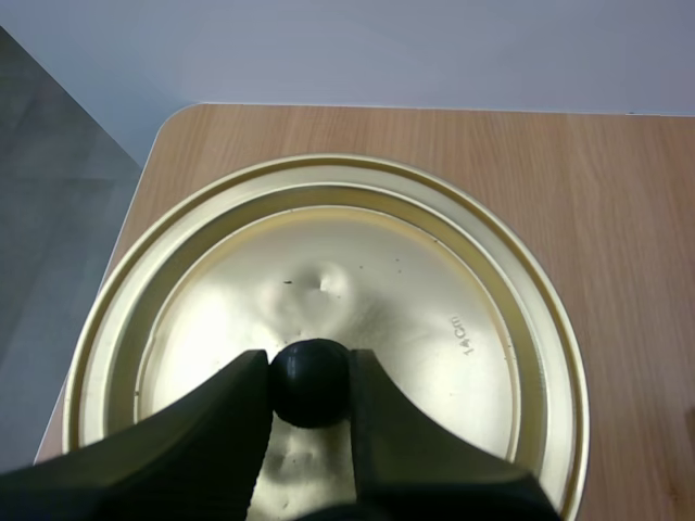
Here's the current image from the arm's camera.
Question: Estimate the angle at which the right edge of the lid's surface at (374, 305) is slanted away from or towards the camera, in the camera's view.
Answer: 1 degree towards

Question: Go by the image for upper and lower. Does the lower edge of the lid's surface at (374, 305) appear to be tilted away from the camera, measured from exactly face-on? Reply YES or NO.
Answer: NO

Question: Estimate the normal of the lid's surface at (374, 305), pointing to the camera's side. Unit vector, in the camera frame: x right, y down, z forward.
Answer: (-0.08, -0.28, -0.96)

